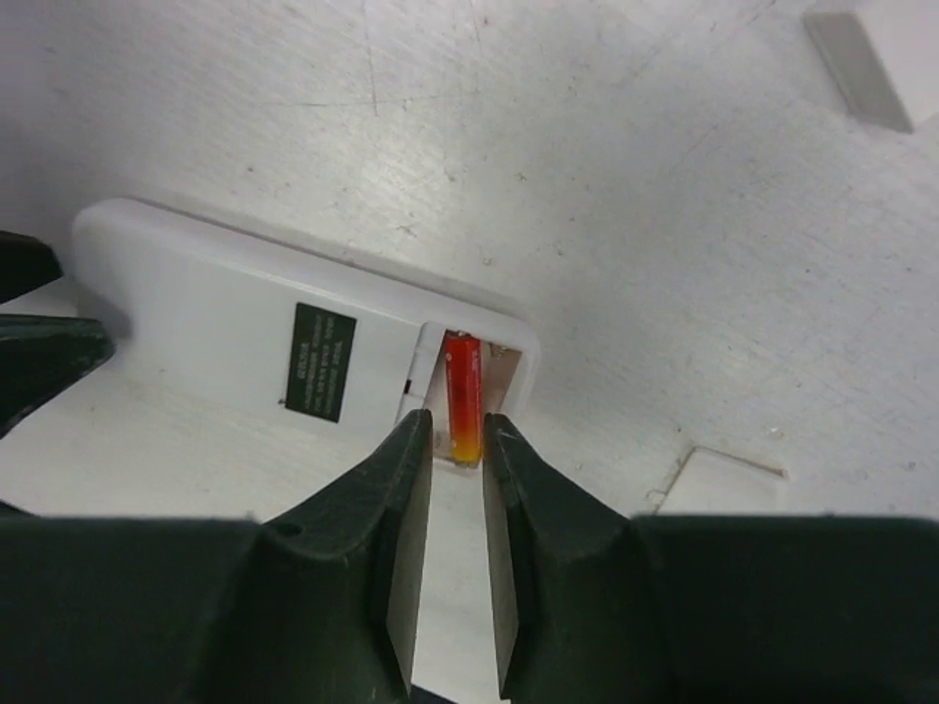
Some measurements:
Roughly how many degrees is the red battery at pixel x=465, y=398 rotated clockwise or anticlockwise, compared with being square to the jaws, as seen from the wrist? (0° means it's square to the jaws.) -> anticlockwise by 3 degrees
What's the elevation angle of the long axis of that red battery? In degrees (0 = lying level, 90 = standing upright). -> 1 degree
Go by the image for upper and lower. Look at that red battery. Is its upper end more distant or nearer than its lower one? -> nearer
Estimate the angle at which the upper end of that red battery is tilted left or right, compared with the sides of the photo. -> left by 3 degrees
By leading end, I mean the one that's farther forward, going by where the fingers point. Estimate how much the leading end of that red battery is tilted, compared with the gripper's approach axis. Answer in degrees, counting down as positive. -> -68
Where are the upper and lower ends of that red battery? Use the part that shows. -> x=461, y=331 and x=469, y=466
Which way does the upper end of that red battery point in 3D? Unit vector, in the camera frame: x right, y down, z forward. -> [-0.05, -0.88, -0.47]
